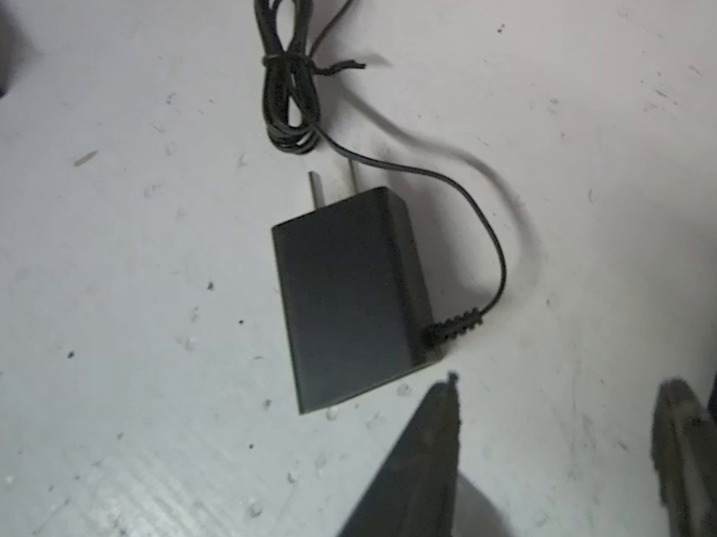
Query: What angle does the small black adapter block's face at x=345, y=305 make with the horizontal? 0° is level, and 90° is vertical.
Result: 2°
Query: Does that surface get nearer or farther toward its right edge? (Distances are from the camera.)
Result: Nearer
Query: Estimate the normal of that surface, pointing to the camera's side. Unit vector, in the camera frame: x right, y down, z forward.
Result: (-0.35, -0.09, -0.93)
